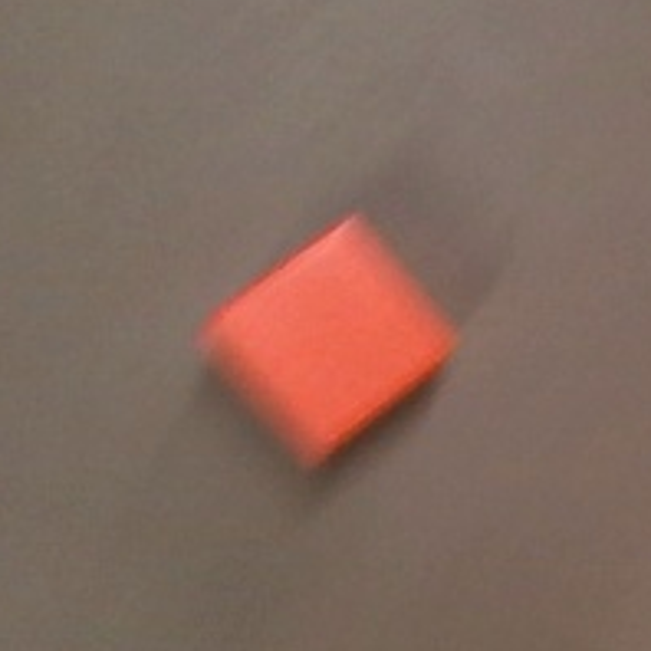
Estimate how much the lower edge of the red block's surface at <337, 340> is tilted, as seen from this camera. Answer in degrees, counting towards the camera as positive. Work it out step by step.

Normal (right, down, forward): (-0.05, -0.07, -1.00)
Result: 3

